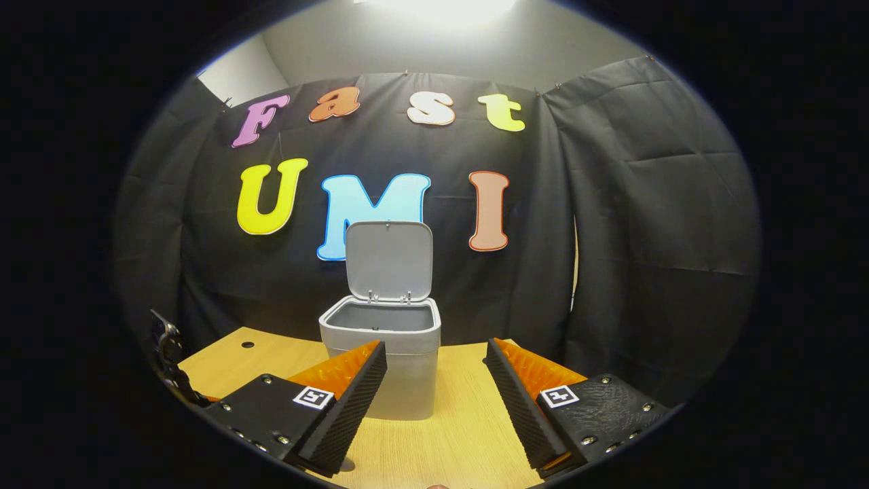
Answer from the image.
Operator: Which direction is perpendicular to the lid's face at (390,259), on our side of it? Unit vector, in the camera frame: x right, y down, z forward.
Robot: (0.03, 0.16, -0.99)
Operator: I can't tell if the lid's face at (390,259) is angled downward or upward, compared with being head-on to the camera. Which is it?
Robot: Down.
